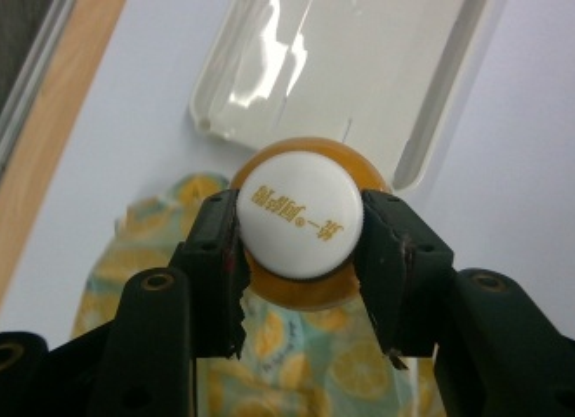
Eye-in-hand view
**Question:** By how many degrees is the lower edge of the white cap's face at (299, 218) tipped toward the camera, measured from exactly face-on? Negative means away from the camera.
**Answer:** 3

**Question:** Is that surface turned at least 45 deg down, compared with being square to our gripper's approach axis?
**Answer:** No

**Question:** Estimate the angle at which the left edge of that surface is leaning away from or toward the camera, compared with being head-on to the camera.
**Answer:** Away by 4 deg

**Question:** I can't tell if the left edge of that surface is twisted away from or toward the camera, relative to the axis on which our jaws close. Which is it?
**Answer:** Away

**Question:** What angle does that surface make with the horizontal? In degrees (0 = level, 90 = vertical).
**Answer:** 0 deg

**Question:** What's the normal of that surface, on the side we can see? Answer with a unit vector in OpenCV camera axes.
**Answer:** [-0.11, -0.07, -0.99]

